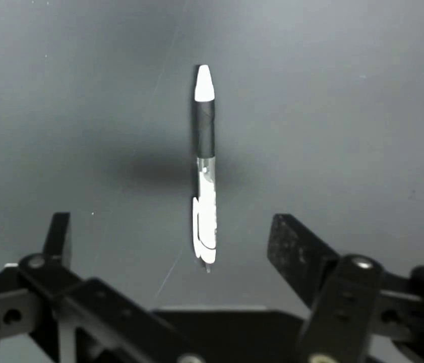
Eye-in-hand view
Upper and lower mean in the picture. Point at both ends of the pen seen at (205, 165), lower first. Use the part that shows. (206, 263) and (204, 65)
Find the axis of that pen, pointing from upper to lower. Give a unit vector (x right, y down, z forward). (0.00, 0.91, 0.41)
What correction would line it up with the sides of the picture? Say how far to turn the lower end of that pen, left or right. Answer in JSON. {"turn": "none", "degrees": 0}
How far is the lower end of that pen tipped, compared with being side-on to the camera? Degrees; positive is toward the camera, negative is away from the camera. -23
